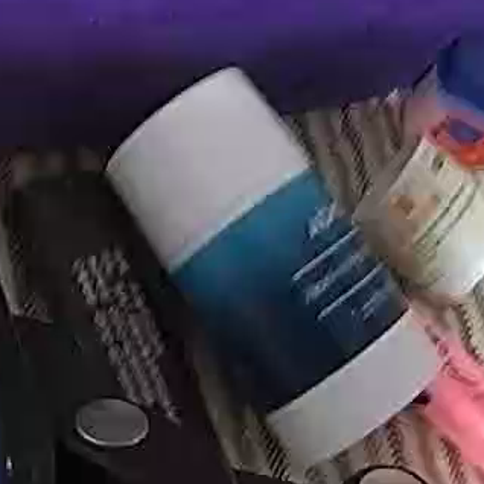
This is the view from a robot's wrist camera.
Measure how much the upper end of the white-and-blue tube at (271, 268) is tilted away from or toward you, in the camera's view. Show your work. Ends: upper (163, 104); lower (372, 435)
Axis, lower to upper (right, down, forward): x=-0.56, y=-0.83, z=0.05
Result: away by 1°
